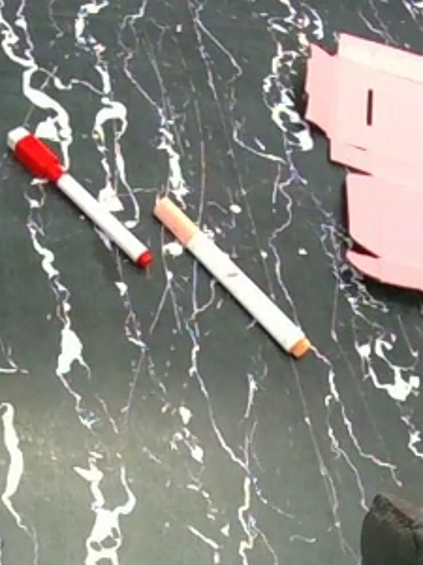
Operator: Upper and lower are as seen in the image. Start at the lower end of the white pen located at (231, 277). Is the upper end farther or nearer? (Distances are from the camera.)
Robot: farther
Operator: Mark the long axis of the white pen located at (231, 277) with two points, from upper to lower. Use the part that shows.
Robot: (157, 202) and (305, 352)
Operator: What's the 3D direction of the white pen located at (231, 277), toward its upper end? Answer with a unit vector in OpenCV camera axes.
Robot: (-0.67, -0.69, 0.27)
